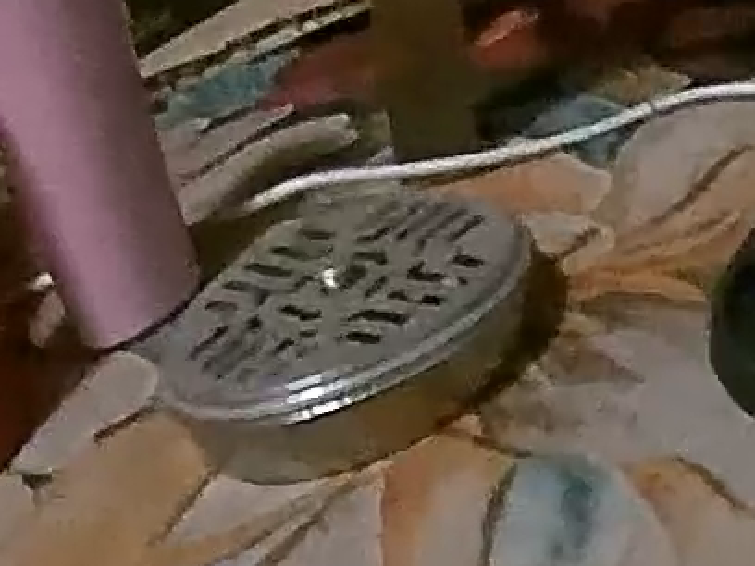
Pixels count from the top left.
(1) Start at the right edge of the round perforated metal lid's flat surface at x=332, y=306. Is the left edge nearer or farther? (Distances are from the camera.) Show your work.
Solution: Normal (right, down, forward): x=-0.27, y=-0.84, z=-0.48
Result: Farther
